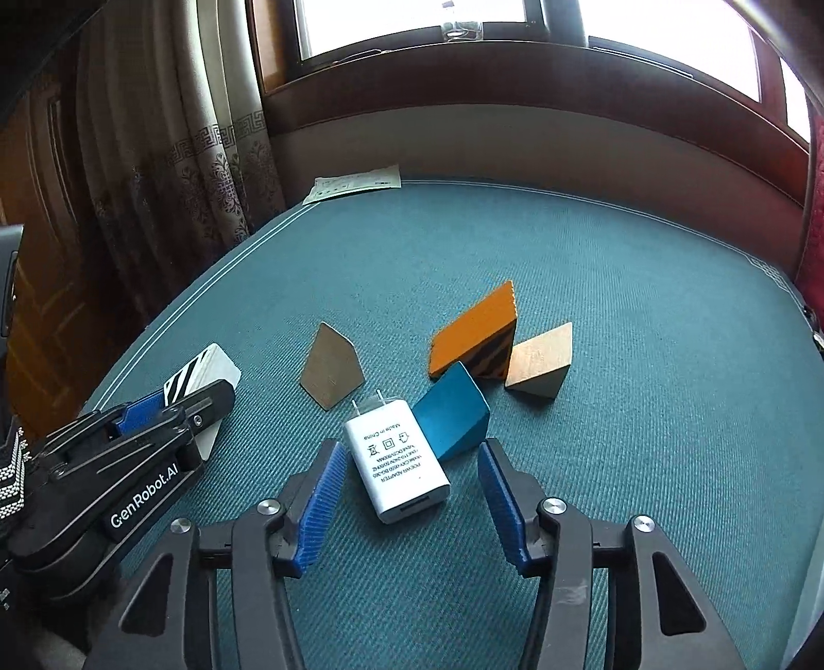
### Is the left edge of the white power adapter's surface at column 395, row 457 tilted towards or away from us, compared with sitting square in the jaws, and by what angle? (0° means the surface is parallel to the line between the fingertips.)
6 degrees away

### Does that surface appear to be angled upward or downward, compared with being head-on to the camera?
Up

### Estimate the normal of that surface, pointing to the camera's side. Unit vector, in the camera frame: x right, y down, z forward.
[-0.11, -0.70, -0.71]

